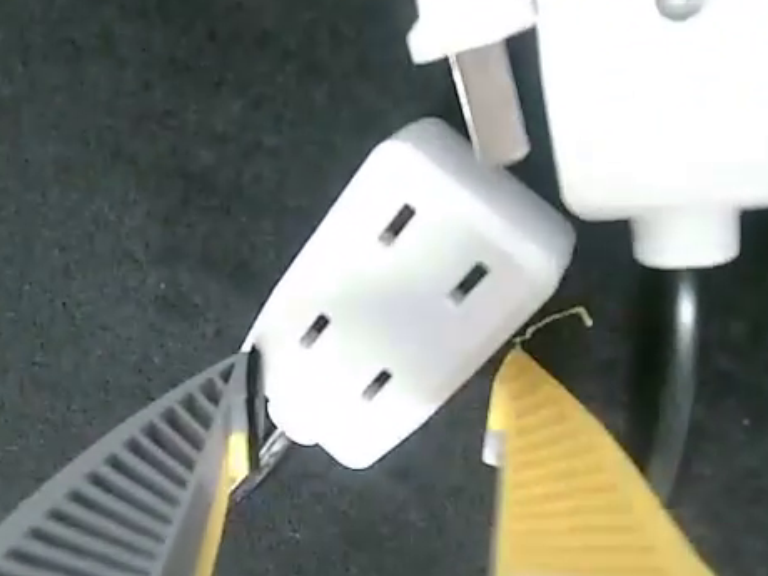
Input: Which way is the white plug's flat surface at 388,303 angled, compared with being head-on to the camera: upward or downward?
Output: Down.
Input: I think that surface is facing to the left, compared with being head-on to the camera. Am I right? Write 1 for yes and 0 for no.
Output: 1
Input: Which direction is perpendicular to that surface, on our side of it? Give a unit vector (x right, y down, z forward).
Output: [-0.31, 0.37, -0.88]
